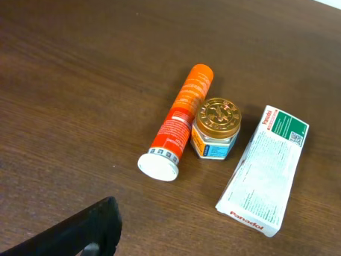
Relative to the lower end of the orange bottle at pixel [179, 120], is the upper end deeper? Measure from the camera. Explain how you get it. Ends: upper [206, 65]; lower [152, 177]
Axis, lower to upper (right, down, forward): [0.35, -0.73, 0.58]
Result: yes
